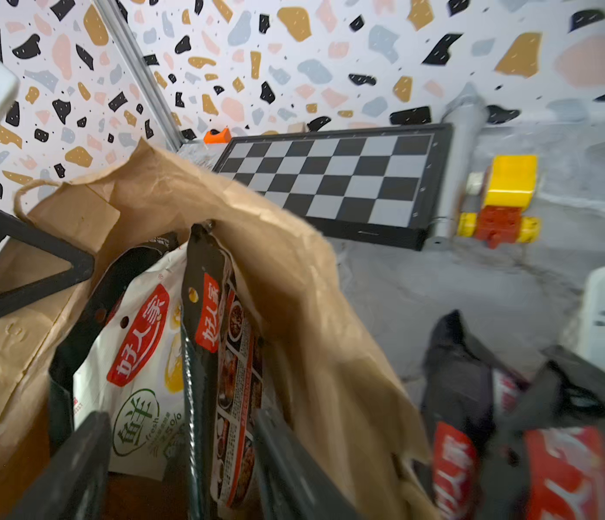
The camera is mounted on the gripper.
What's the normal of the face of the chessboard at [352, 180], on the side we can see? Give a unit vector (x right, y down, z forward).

(-0.14, -0.56, -0.82)

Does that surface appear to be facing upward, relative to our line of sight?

Yes

